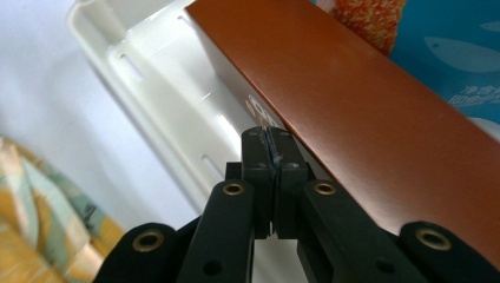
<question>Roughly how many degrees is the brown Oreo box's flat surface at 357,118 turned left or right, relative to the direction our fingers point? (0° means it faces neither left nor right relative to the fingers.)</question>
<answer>7° left</answer>
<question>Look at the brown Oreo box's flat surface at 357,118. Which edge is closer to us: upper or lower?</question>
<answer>the lower edge</answer>
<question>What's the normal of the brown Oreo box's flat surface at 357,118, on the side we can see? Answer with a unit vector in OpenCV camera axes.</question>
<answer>x=-0.08, y=-0.38, z=-0.92</answer>
